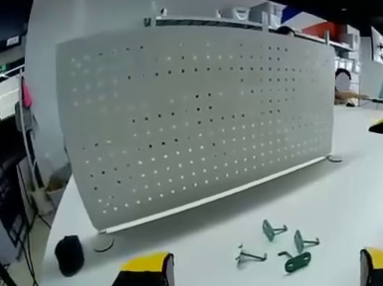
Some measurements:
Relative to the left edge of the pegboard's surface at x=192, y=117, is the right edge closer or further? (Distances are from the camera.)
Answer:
Further
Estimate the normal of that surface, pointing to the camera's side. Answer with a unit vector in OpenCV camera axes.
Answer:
[0.32, 0.22, -0.92]
